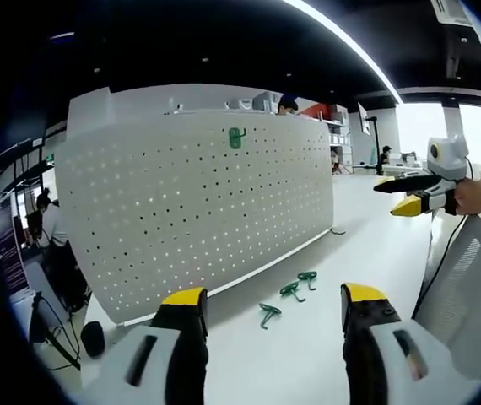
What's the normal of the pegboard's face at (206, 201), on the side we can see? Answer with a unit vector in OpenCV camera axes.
(0.49, 0.12, -0.86)

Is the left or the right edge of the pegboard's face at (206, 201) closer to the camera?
Left

